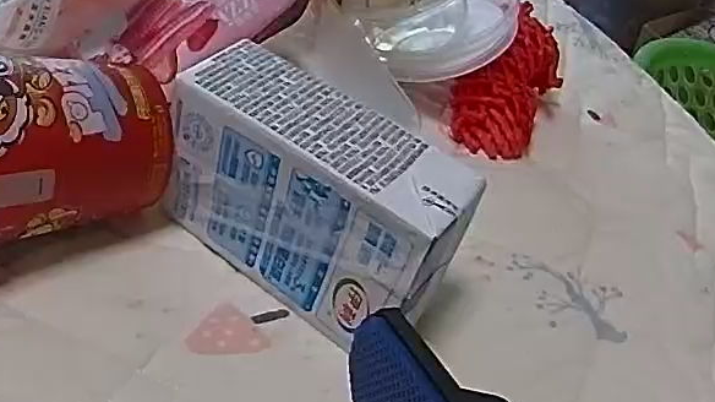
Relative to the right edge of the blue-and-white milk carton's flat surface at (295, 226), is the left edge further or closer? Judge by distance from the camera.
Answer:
further
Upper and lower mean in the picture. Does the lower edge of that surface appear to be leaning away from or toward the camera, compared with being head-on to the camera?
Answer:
away from the camera
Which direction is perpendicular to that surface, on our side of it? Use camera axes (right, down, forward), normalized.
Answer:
[-0.52, 0.45, -0.73]
